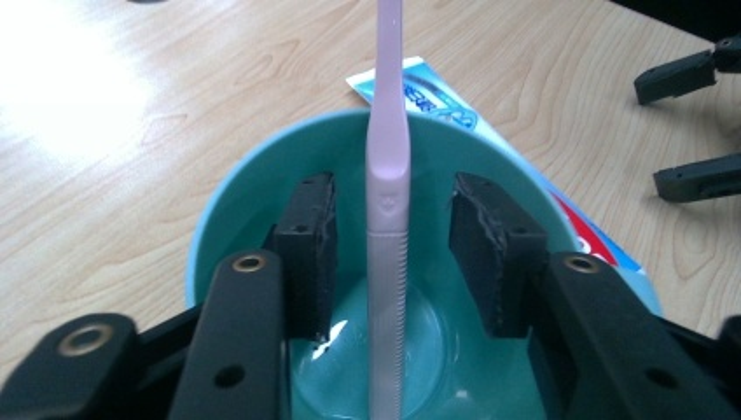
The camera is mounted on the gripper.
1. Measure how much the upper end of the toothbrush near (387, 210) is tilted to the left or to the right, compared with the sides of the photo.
1 degree to the right
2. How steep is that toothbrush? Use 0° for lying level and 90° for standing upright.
51 degrees
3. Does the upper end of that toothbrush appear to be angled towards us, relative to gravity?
no
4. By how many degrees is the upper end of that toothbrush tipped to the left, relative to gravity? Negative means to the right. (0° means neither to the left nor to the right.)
15
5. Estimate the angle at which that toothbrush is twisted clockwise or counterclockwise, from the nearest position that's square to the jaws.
0 degrees
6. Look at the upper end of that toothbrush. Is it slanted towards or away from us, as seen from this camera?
towards us
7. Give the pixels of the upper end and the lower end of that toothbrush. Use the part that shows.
(390, 0) and (384, 419)
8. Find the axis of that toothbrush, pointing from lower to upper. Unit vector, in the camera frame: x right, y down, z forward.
[0.00, -0.94, -0.35]
